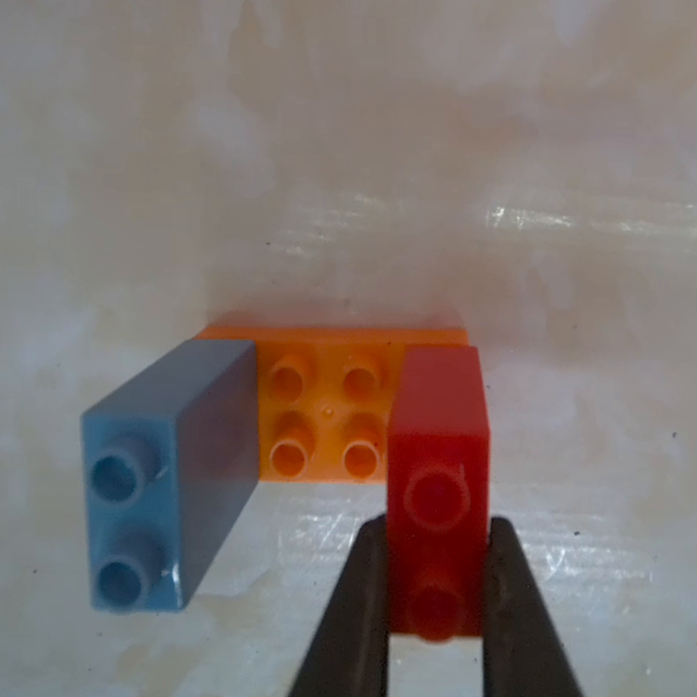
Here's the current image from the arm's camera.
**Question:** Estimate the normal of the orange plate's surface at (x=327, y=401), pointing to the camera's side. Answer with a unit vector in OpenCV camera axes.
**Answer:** x=-0.15, y=0.25, z=-0.96

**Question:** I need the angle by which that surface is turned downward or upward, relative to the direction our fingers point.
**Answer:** 24° up

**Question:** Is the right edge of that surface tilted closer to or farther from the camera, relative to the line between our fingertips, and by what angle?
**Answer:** 1° closer

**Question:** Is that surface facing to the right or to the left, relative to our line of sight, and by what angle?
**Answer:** 11° left

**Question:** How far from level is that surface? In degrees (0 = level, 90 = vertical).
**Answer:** 3°

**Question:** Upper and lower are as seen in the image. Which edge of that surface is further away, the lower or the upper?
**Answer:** lower

